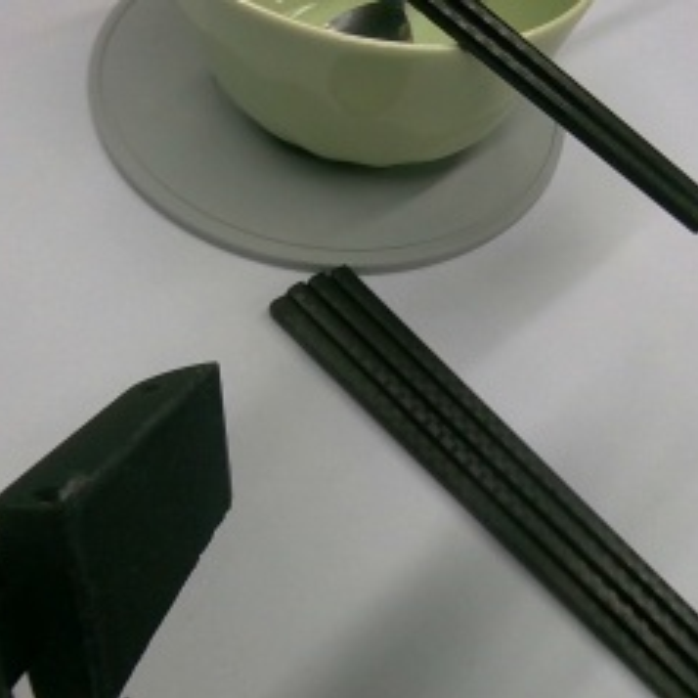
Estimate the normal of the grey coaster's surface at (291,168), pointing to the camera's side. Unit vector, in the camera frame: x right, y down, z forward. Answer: (0.04, -0.45, -0.89)
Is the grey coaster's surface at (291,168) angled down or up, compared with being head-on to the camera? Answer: up
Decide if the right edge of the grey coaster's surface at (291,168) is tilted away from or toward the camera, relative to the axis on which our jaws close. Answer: away
